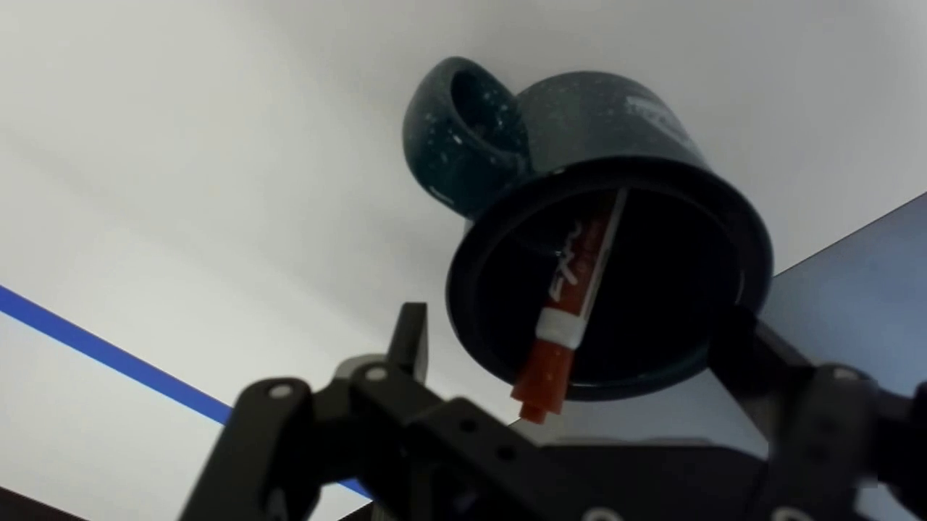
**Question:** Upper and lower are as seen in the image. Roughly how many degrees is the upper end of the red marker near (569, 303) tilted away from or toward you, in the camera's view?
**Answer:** 9° away

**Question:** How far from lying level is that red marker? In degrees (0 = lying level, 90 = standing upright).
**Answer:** 46°

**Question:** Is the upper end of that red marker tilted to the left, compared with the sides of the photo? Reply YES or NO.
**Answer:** NO

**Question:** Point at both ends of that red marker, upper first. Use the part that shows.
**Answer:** (609, 185) and (530, 422)

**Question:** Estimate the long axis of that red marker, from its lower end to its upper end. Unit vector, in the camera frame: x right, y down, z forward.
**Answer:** [0.34, -0.92, 0.16]

